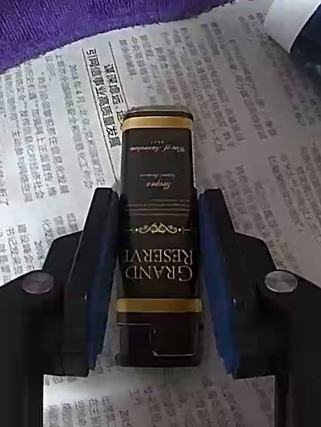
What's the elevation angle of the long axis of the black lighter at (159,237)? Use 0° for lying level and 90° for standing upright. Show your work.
Ends: upper (157,106); lower (161,367)
Axis, lower to upper (right, down, forward): (-0.01, -0.97, 0.23)
Up: (0.04, -0.21, -0.98)
Result: 1 degree
